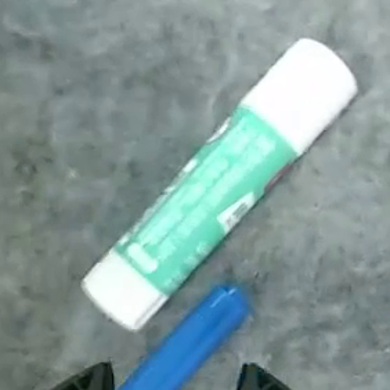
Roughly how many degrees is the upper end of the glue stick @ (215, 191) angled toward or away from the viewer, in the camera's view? away from the viewer by 8 degrees
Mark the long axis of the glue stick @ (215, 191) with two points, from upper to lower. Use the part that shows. (336, 54) and (106, 315)
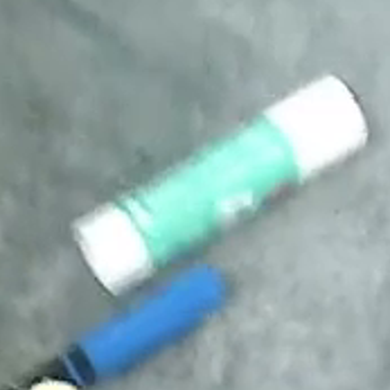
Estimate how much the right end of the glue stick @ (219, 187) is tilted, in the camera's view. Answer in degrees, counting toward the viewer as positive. -18
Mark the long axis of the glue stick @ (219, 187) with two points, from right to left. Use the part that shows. (356, 102) and (90, 267)
